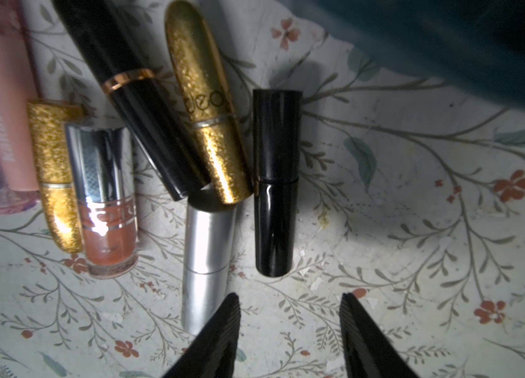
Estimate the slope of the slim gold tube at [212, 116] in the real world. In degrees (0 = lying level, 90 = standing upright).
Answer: 1°
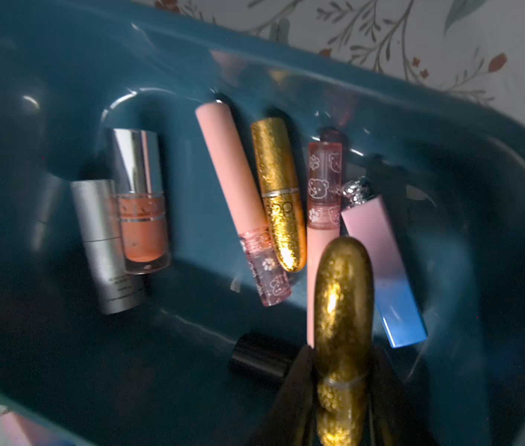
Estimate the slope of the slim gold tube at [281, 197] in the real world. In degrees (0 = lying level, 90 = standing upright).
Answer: 2°
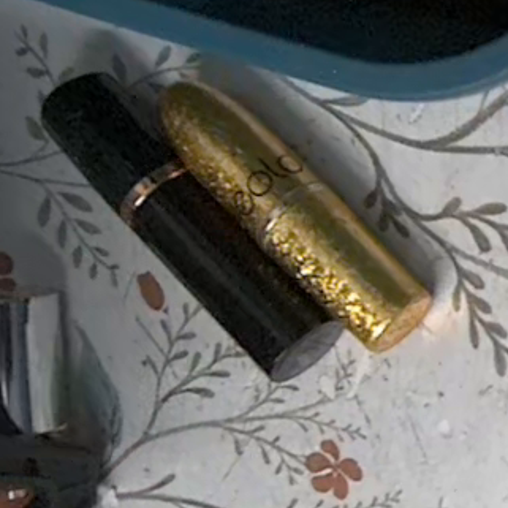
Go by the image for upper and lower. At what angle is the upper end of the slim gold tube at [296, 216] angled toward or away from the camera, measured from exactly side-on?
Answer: Away by 23°
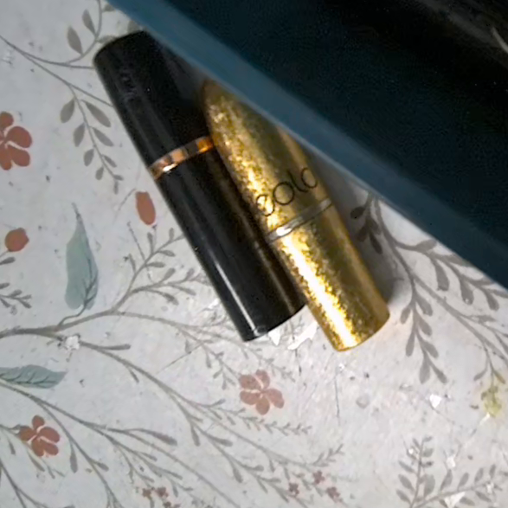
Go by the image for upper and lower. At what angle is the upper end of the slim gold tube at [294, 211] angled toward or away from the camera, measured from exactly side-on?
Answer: Toward by 1°
